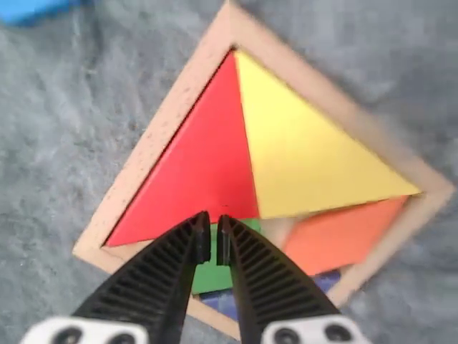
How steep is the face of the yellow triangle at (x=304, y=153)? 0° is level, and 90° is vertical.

3°

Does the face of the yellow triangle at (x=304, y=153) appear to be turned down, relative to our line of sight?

yes

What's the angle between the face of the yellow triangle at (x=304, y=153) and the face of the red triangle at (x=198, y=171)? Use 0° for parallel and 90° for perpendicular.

3°

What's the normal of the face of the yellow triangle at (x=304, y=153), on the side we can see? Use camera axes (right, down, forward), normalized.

(0.03, 0.32, -0.95)

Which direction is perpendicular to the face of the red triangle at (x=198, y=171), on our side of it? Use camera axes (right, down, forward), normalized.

(0.00, 0.36, -0.93)

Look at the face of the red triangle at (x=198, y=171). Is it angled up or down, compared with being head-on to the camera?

down

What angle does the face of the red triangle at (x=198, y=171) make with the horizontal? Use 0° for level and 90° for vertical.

0°

